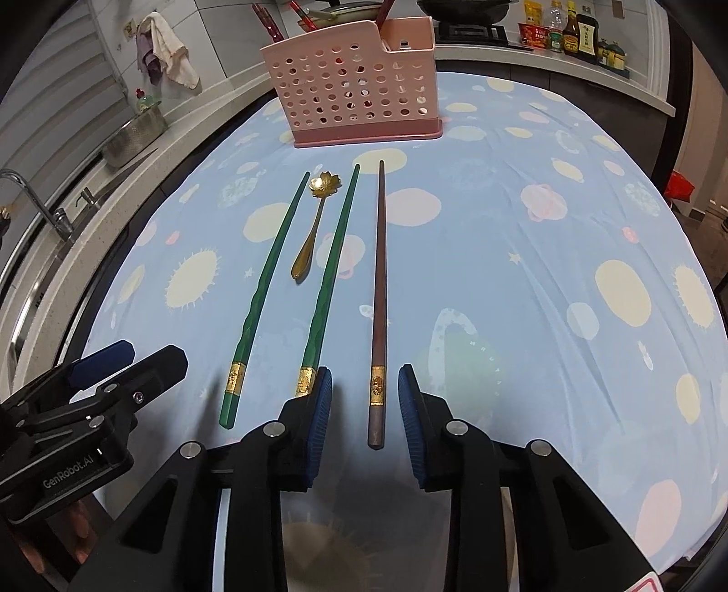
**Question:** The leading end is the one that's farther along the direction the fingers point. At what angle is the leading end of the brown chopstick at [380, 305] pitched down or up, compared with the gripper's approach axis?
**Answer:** Up by 43 degrees.

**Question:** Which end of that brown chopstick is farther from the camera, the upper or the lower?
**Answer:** Upper.

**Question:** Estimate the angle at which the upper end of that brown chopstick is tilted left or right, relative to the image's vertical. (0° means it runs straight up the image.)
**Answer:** Right by 1 degree.

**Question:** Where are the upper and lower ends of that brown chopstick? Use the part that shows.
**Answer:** [382, 160] and [375, 449]

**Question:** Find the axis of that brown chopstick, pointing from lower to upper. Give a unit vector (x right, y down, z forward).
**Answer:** x=0.05, y=-0.82, z=0.57

